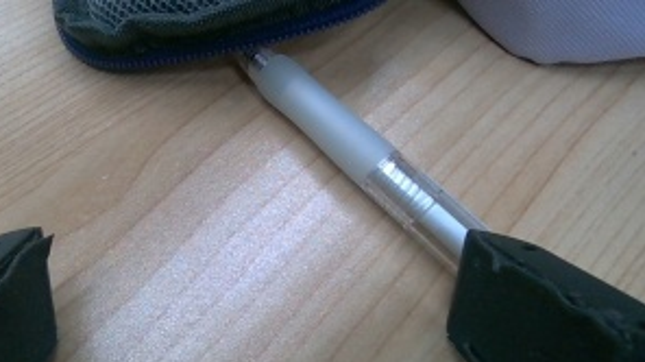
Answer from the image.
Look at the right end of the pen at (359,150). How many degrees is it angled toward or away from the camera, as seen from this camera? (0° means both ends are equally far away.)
Toward by 18 degrees.
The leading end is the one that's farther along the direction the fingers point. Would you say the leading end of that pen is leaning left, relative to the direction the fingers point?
Yep.
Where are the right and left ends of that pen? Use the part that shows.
(471,253) and (249,51)
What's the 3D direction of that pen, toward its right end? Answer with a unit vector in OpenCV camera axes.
(0.68, 0.67, -0.29)
